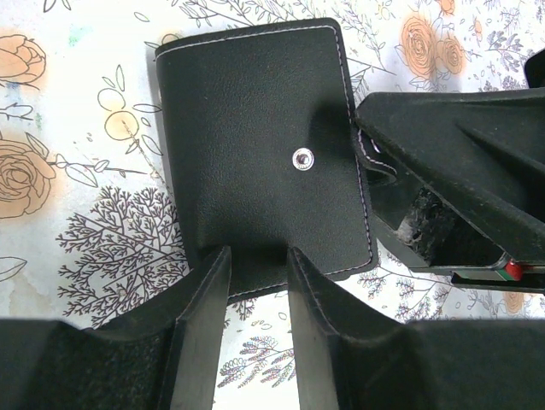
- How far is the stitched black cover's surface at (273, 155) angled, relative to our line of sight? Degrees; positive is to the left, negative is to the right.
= -9
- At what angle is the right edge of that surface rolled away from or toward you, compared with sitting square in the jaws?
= 8 deg away
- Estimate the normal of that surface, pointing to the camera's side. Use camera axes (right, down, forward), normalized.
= (0.16, 0.06, -0.99)
